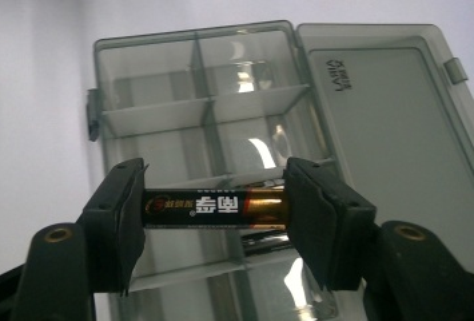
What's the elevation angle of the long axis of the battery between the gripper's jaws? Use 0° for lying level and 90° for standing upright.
3°.
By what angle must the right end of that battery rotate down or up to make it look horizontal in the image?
0°.
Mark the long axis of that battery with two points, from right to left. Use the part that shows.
<288, 210> and <143, 209>
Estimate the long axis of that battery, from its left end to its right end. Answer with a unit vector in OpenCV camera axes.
(0.99, 0.01, 0.16)
